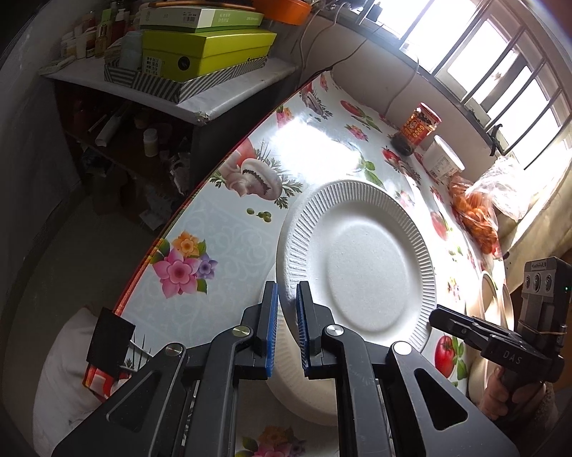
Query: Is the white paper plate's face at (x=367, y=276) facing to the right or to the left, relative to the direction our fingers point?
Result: Right
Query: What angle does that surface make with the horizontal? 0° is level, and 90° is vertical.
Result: 8 degrees
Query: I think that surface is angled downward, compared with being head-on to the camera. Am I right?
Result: No
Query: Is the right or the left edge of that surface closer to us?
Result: Left
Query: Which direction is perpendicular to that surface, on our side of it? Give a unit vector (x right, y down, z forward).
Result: (0.38, -0.36, -0.85)
